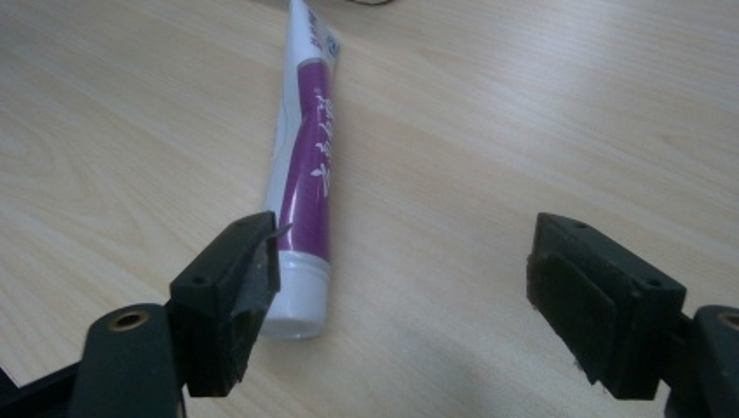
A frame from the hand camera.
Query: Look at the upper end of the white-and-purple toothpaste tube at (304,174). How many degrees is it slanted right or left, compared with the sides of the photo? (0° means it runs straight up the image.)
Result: right by 1°
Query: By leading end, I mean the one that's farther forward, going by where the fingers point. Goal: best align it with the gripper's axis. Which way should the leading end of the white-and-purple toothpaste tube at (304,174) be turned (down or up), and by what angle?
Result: turn it down by 41°
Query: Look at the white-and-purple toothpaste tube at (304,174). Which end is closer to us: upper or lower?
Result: the lower end
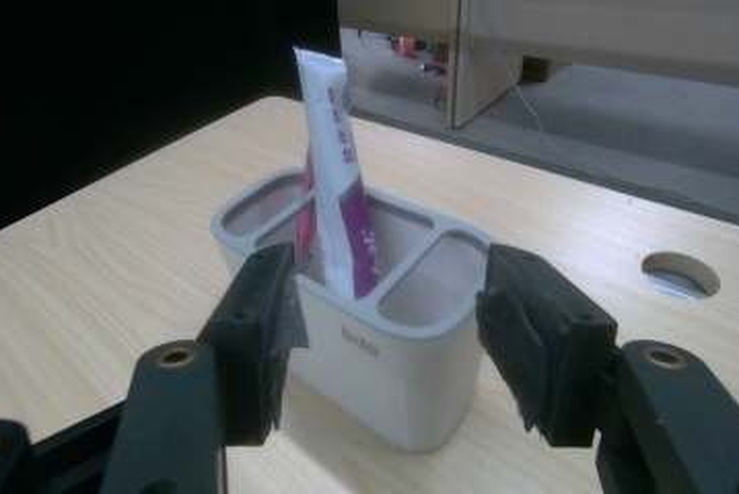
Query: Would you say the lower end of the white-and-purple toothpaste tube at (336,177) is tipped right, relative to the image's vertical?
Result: yep
